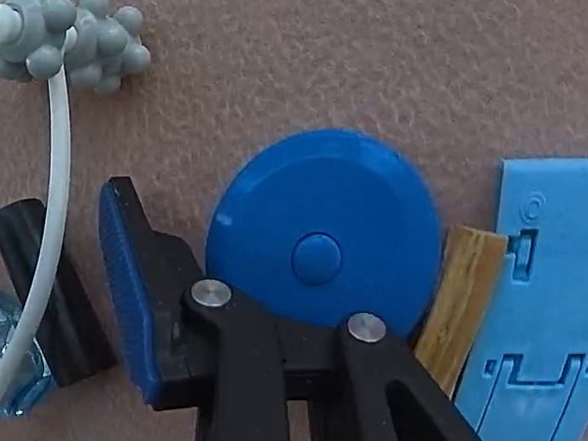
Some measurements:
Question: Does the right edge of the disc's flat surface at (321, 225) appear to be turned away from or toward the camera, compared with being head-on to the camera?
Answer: Toward

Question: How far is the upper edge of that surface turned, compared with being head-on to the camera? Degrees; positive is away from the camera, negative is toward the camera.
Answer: -3

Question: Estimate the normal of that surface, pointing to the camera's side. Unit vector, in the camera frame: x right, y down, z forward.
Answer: (-0.28, 0.03, -0.96)

